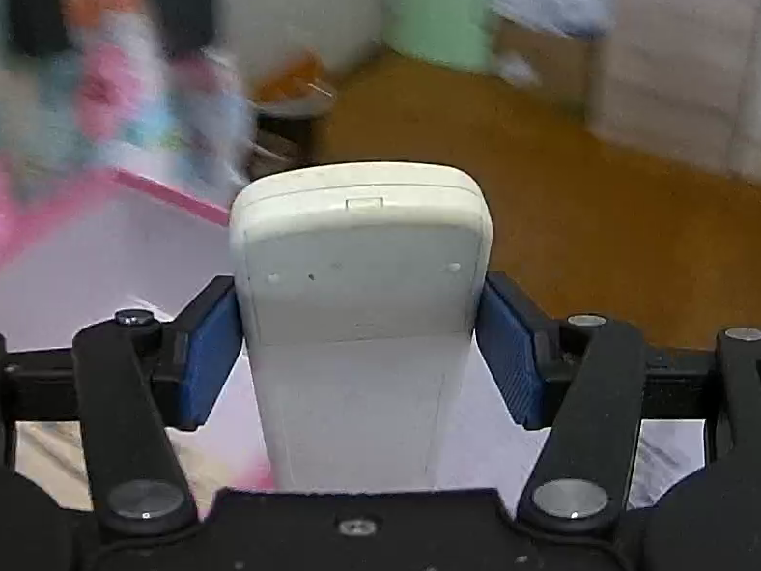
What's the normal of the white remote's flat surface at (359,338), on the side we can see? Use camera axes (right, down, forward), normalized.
(0.07, 0.58, -0.81)
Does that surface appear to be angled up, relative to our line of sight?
No
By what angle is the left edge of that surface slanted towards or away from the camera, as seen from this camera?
Towards the camera by 3 degrees
